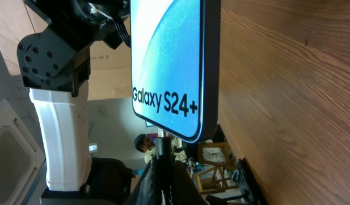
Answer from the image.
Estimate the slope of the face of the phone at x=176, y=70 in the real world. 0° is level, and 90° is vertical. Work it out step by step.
Normal (right, down, forward): [-0.85, 0.05, -0.53]
Up: [-0.99, 0.07, -0.09]
Result: 27 degrees
